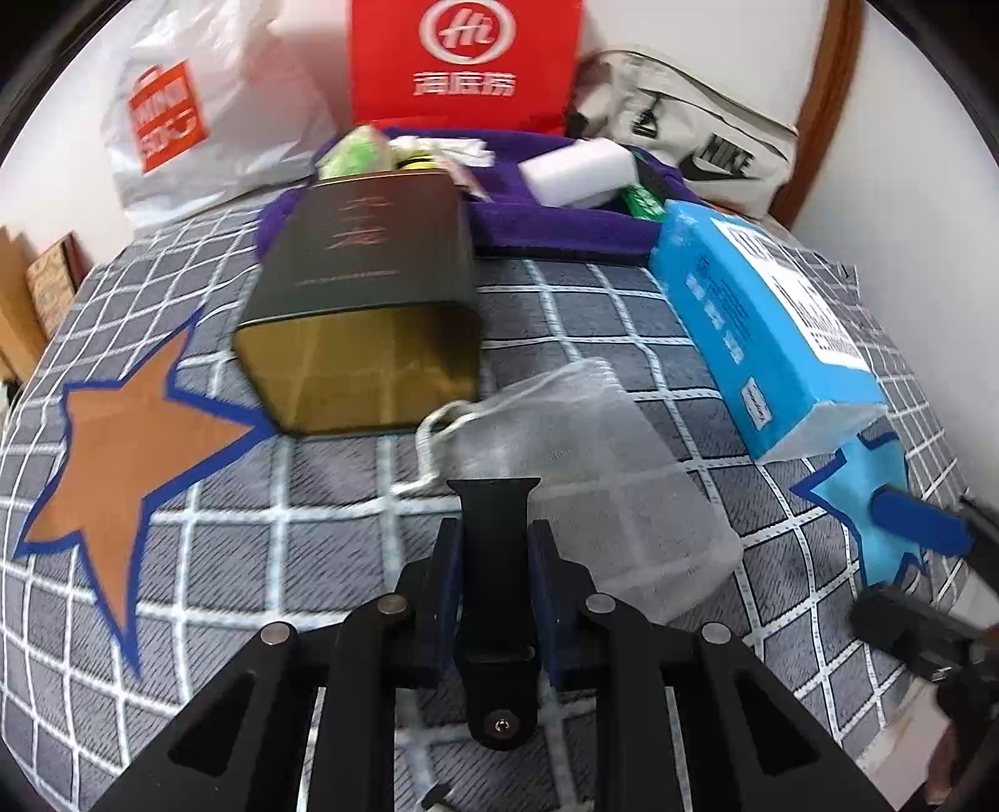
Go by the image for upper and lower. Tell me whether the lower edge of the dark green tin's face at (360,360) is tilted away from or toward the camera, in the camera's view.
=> away from the camera
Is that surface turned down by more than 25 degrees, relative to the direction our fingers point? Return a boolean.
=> true
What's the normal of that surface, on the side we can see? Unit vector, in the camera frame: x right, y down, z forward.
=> x=0.15, y=0.81, z=-0.57
